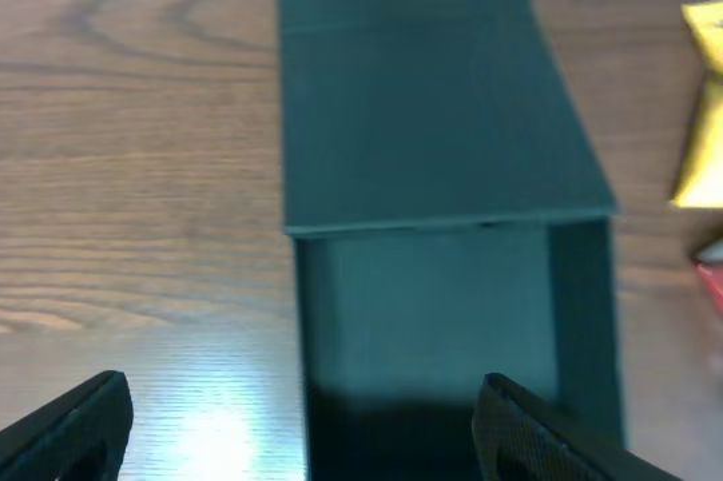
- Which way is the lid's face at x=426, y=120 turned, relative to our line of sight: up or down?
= up
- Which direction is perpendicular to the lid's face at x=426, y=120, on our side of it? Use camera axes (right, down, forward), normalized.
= [0.04, -0.47, -0.88]
